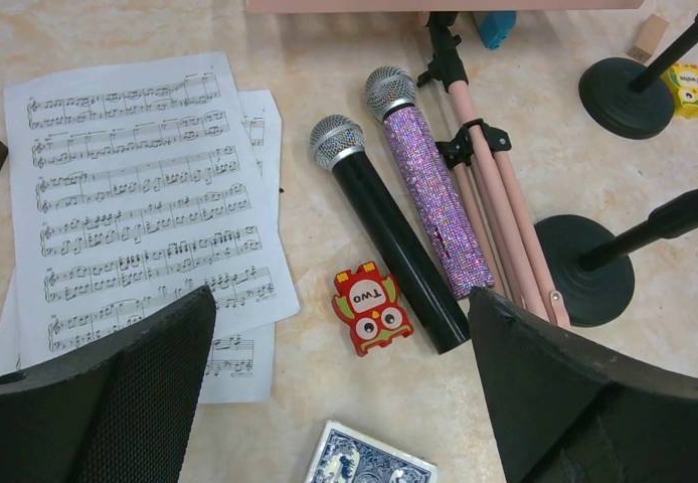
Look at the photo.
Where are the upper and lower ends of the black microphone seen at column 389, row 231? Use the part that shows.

column 322, row 119 and column 458, row 345

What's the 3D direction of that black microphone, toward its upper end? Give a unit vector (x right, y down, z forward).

x=-0.49, y=-0.85, z=0.22

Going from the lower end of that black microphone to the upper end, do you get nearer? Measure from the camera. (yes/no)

no

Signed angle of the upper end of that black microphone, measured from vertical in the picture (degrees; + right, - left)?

-31

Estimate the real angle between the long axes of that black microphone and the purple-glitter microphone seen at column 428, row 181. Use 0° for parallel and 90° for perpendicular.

12°

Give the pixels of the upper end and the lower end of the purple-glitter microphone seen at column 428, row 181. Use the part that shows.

column 380, row 67 and column 474, row 294

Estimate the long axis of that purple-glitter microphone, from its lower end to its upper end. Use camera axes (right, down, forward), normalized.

x=-0.30, y=-0.91, z=0.30

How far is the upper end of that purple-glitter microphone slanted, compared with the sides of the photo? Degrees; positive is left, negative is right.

22

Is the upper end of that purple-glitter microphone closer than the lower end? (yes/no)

no

